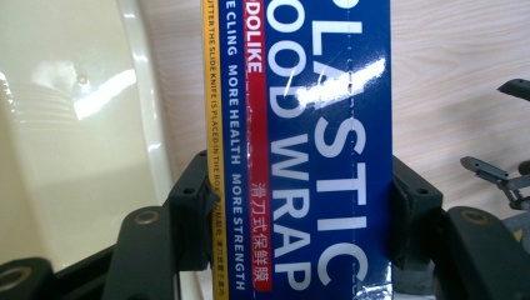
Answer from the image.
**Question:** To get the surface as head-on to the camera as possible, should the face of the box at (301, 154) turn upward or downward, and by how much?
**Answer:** Turn it upward by 3°.

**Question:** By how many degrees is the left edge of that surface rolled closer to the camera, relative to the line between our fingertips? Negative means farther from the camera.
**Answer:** 4

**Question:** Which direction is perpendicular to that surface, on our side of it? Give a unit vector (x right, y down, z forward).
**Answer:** [0.07, 0.04, -1.00]

